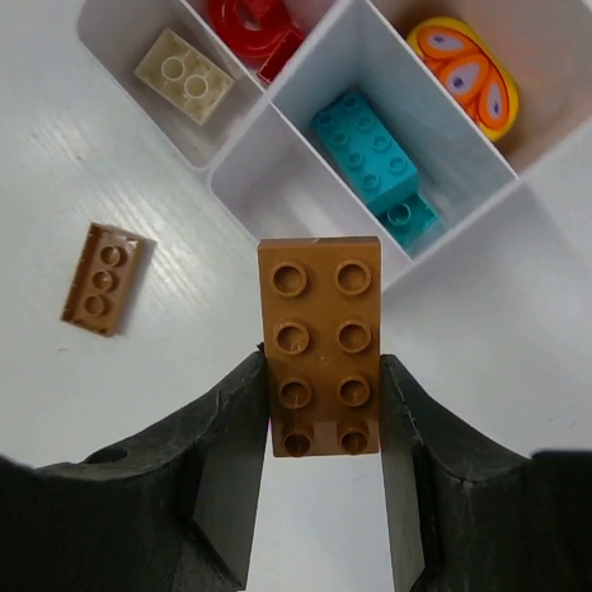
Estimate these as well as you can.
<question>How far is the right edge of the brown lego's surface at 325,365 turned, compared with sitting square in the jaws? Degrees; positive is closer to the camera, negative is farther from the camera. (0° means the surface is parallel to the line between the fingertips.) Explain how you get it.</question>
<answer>Normal (right, down, forward): (-0.07, 0.24, -0.97)
Line between the fingertips: (0.99, 0.00, -0.10)
Result: -2</answer>
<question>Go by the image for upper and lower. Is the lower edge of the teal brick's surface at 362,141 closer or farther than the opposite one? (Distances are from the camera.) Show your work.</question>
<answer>Normal (right, down, forward): (-0.30, -0.22, -0.93)
Result: Closer</answer>
